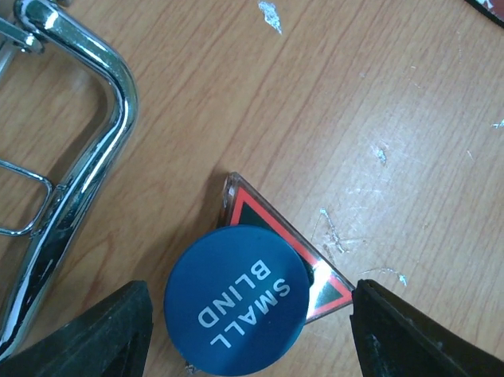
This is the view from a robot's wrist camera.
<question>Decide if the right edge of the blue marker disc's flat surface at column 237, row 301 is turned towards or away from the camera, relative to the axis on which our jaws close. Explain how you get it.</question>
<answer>Normal (right, down, forward): [0.24, 0.00, -0.97]
Line between the fingertips: [1.00, -0.01, 0.00]
Result: Away from the camera</answer>
